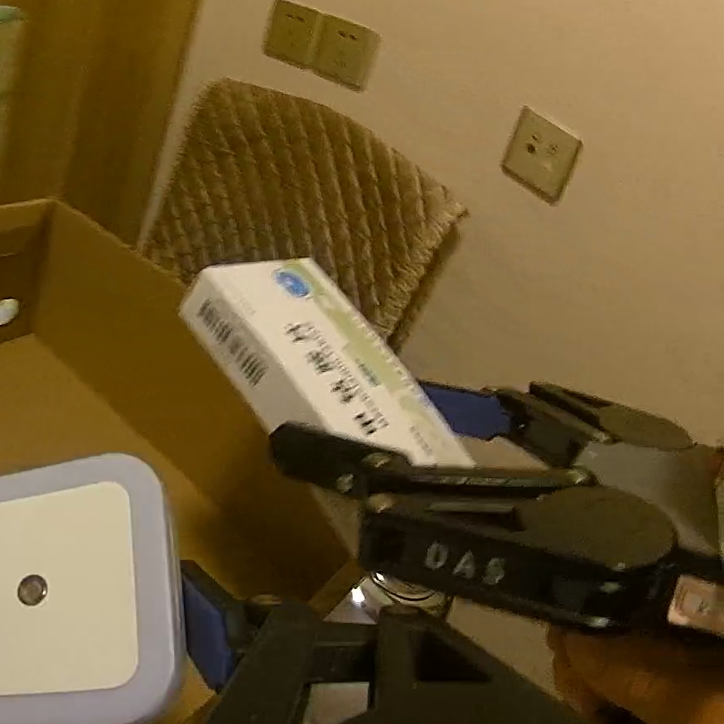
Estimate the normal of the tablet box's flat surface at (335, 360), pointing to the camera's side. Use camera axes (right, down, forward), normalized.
[0.57, -0.63, -0.52]
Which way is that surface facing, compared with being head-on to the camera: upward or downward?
Upward
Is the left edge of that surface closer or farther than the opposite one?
Closer
